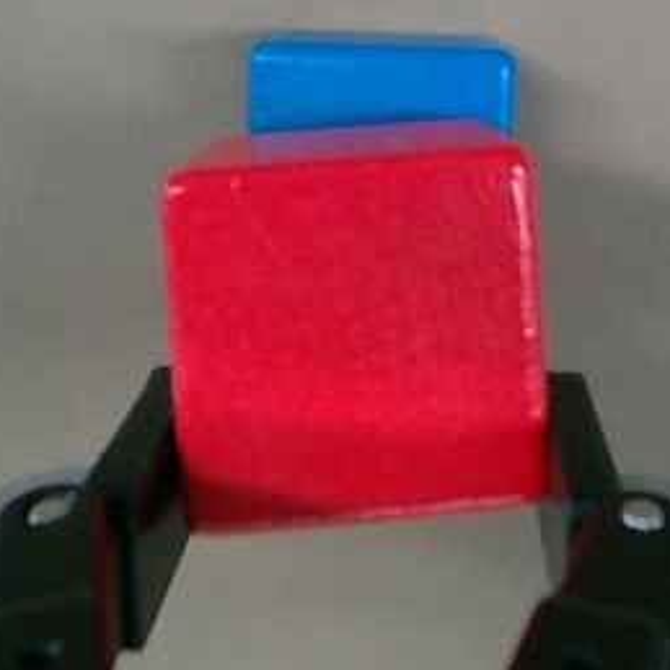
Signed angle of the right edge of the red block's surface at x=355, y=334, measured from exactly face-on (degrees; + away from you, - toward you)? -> 0
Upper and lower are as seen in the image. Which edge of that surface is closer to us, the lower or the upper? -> the upper edge
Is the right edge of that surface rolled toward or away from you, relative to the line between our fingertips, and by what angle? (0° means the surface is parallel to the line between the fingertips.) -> away from me by 4 degrees
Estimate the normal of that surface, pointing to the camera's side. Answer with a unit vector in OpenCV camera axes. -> (-0.02, 0.29, -0.96)
